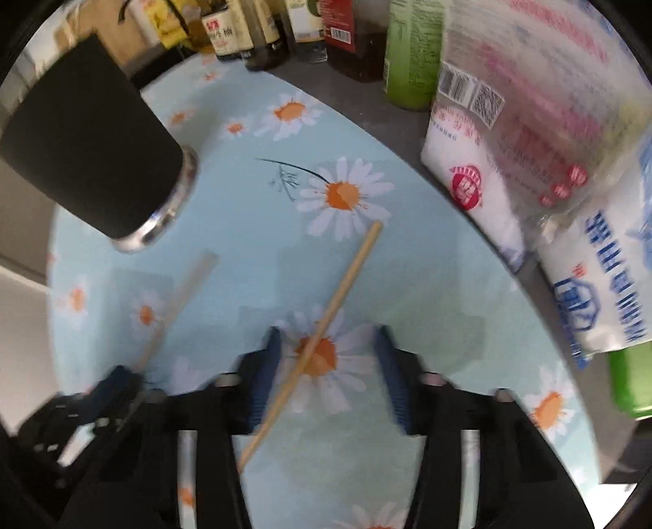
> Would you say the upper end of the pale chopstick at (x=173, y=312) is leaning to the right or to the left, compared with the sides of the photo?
right
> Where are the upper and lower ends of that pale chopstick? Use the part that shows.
(x=213, y=252) and (x=138, y=373)
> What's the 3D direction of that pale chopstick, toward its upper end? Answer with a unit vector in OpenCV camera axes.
[0.57, -0.79, 0.20]
